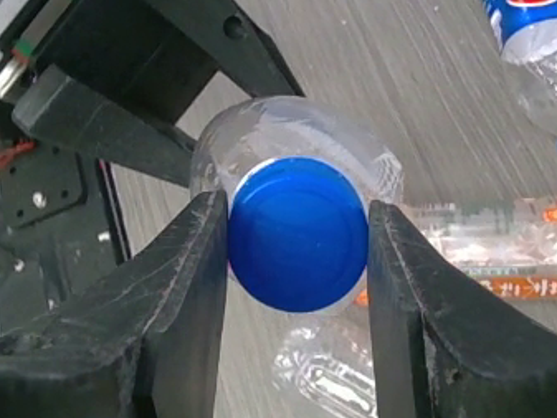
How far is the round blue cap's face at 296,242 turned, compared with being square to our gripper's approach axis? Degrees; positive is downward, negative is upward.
-42
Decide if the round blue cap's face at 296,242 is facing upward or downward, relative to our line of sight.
downward
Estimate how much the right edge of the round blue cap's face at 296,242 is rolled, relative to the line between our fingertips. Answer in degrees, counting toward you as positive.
-3
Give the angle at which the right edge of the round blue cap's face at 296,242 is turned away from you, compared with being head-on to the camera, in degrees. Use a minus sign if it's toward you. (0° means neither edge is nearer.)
2
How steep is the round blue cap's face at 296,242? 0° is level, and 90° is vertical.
36°
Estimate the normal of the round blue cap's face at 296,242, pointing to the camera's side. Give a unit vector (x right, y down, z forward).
x=0.02, y=0.26, z=-0.97
